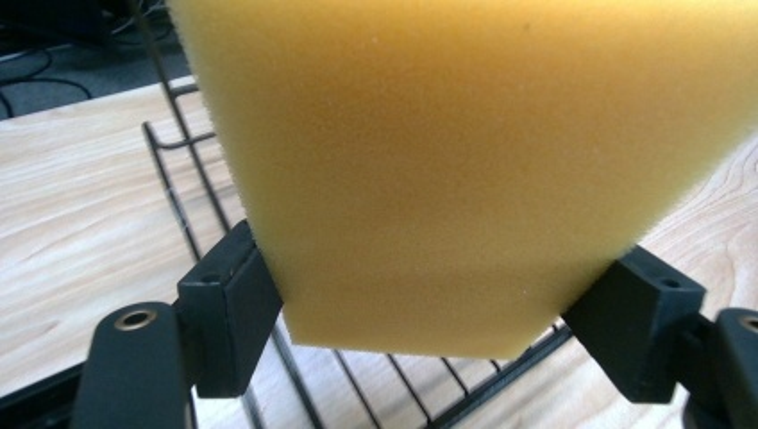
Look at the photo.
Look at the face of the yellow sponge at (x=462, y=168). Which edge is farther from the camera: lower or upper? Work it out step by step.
Normal (right, down, forward): [-0.06, 0.80, -0.60]
Result: the lower edge
